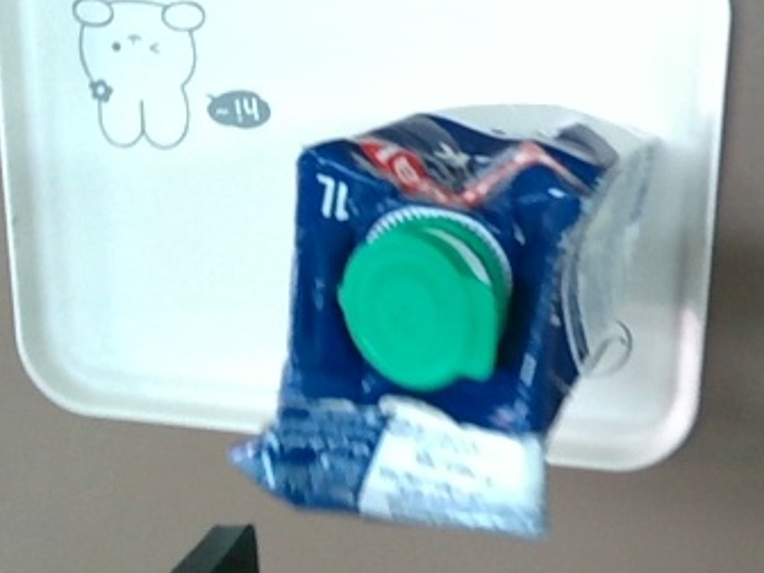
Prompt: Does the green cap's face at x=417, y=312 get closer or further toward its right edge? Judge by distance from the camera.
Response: closer

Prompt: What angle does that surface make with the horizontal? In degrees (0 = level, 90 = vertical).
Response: 6°

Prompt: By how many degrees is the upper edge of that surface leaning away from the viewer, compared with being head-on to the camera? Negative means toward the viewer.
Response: -14

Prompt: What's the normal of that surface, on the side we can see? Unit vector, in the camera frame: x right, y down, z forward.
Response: [-0.42, 0.19, -0.89]

